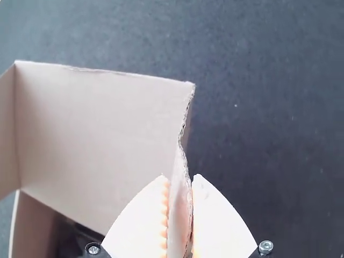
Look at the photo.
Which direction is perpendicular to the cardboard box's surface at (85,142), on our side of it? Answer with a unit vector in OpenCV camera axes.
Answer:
(-0.35, 0.17, -0.92)
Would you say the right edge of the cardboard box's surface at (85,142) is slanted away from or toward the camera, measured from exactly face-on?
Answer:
Toward
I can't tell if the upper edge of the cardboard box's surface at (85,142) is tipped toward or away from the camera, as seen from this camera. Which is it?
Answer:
Toward
